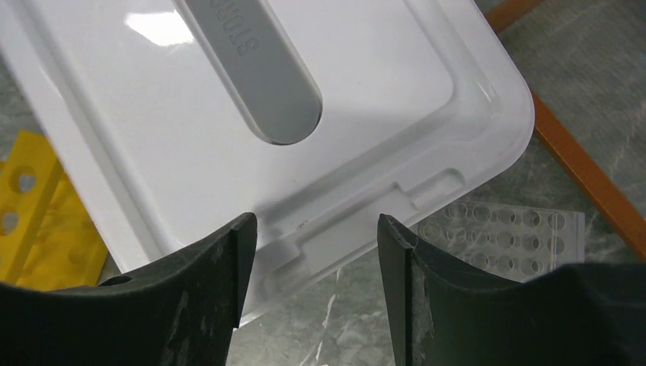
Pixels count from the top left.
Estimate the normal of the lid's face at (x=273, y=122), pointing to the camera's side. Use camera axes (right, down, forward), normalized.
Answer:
(-0.01, -0.13, -0.99)
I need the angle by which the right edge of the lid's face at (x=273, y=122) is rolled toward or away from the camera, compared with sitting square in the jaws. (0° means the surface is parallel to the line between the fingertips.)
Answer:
away by 1 degree
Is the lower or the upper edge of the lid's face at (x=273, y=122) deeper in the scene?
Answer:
upper
